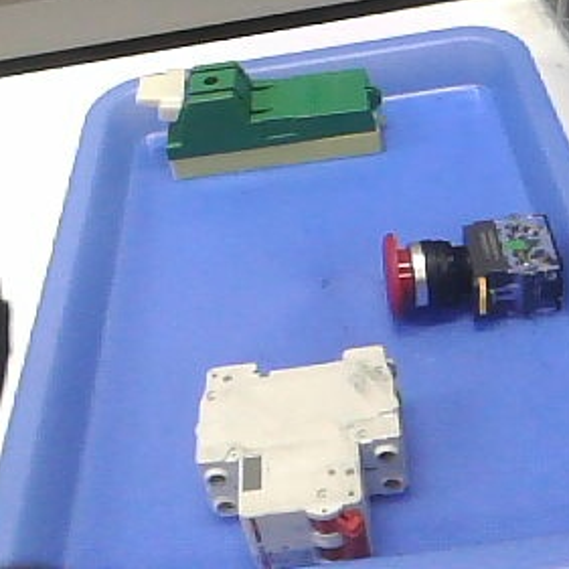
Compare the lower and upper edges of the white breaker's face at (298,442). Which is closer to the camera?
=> Lower
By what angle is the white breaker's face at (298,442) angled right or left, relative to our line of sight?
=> 11 degrees left
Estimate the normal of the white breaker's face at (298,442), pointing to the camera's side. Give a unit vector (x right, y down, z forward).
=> (-0.17, -0.67, -0.72)
